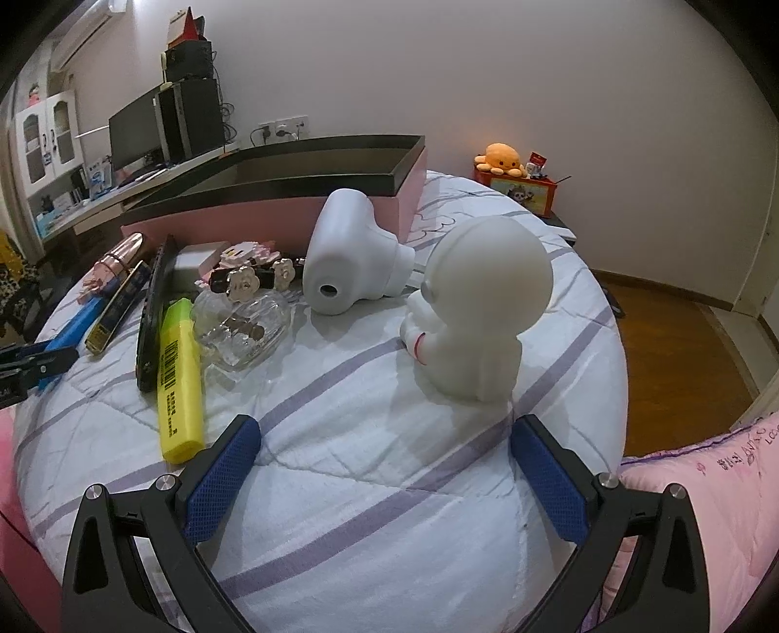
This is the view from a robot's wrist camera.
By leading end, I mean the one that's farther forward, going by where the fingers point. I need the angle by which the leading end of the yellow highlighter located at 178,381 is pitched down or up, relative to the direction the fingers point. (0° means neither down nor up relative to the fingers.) Up by 32°.
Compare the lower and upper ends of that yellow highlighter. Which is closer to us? The lower end.
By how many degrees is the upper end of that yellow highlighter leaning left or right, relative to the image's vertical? Left by 1°.
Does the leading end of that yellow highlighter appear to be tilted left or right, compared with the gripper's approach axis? Left.
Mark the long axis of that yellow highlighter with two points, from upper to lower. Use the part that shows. 181,298 and 185,463
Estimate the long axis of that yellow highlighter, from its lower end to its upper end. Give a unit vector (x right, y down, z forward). (-0.47, -0.61, 0.64)
